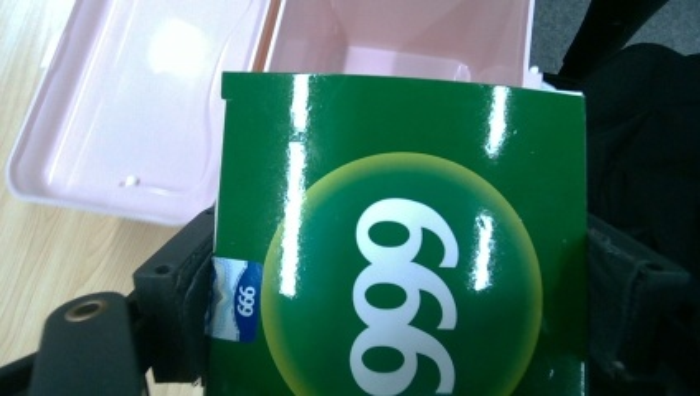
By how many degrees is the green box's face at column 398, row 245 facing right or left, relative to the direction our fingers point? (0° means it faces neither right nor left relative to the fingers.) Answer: 1° left
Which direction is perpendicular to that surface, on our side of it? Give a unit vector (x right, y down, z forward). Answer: [-0.01, -0.04, -1.00]
